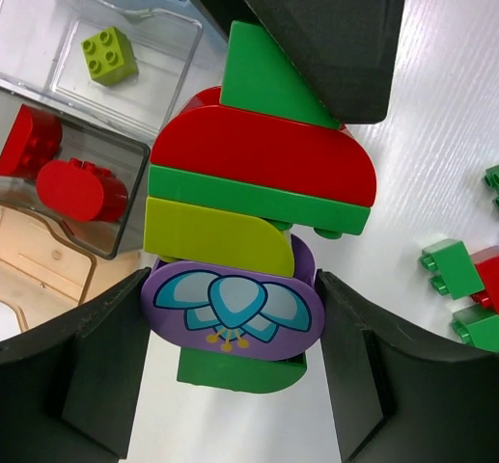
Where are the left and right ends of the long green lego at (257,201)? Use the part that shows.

(147,178) and (366,225)

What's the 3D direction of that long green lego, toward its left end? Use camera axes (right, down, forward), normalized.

x=-0.98, y=-0.21, z=-0.03

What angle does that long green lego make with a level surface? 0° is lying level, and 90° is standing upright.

16°.

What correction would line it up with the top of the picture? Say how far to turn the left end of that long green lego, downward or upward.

Turn it downward by 12°.

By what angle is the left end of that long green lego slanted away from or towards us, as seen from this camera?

Towards us by 2°.

